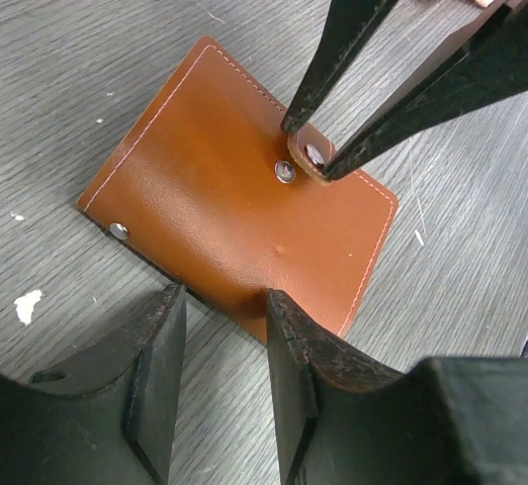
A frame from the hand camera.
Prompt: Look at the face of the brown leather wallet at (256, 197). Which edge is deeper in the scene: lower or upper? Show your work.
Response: Normal (right, down, forward): [0.48, -0.12, -0.87]
Result: The upper edge.

